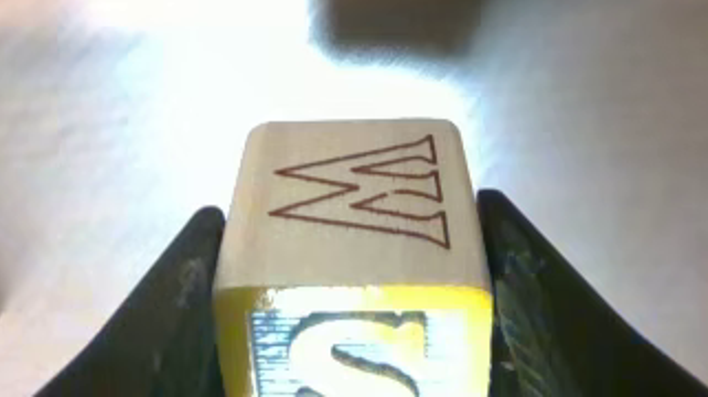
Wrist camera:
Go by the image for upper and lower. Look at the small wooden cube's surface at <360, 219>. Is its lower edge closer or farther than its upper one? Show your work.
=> Normal (right, down, forward): [-0.02, -0.72, -0.69]
Result: Closer
